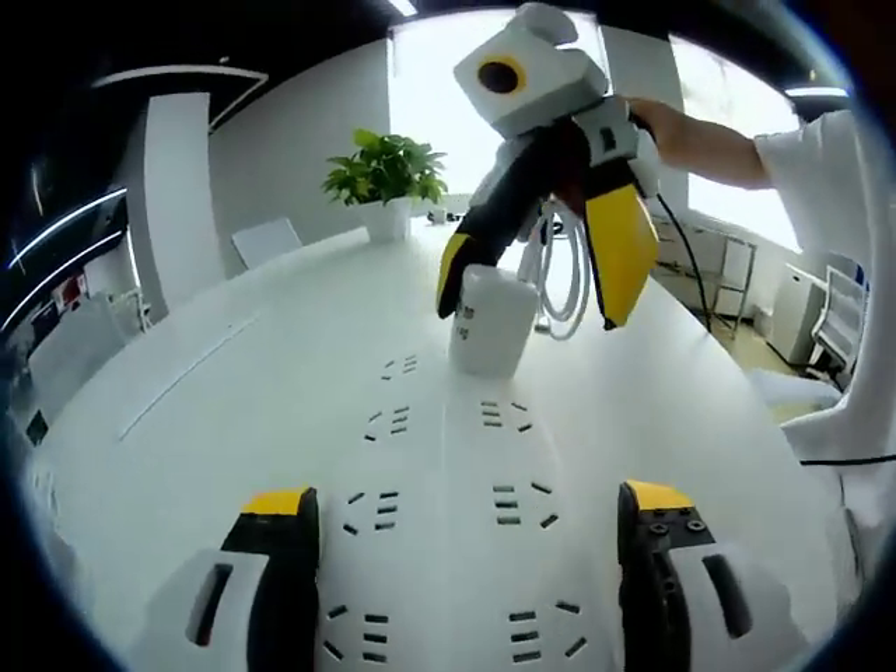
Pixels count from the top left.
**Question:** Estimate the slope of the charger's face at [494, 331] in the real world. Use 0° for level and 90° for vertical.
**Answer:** 89 deg

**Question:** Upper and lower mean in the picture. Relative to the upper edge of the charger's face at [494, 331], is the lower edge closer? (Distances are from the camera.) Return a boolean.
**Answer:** false

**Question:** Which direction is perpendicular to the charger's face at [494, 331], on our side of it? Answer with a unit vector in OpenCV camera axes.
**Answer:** [0.03, 0.45, -0.89]

